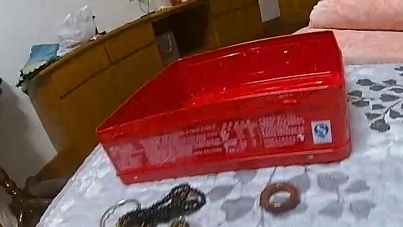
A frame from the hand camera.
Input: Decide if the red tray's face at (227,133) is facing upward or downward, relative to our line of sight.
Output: downward
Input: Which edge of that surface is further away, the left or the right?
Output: the left edge
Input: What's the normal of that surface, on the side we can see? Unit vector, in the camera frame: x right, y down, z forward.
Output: (-0.32, 0.44, -0.84)
